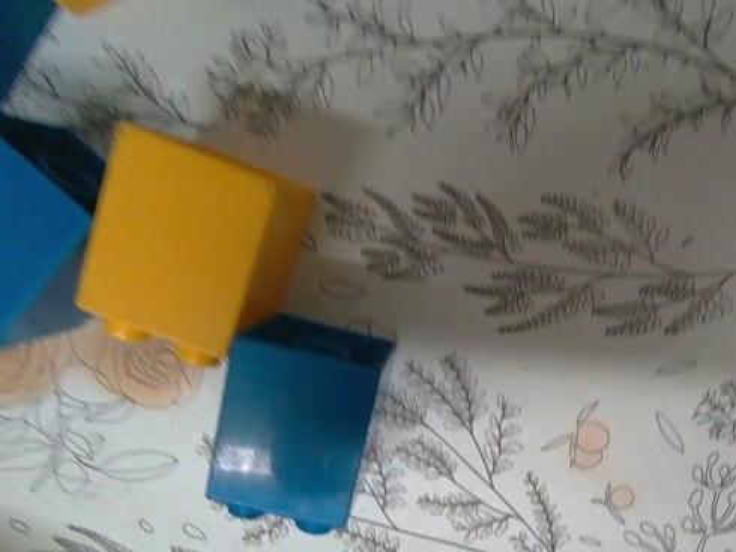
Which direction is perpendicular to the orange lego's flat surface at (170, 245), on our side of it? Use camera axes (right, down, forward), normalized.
x=-0.13, y=0.09, z=-0.99
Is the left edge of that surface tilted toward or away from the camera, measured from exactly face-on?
Away
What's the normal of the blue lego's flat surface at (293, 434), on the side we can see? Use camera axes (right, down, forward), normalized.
x=-0.14, y=0.09, z=-0.99
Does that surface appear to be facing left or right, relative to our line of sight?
Left
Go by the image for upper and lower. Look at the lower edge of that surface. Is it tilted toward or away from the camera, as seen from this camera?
Away
